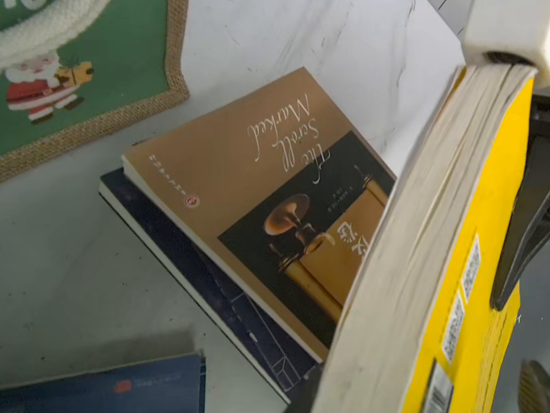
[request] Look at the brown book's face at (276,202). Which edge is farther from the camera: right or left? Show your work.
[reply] Normal (right, down, forward): x=0.30, y=-0.33, z=-0.89
Result: Right.
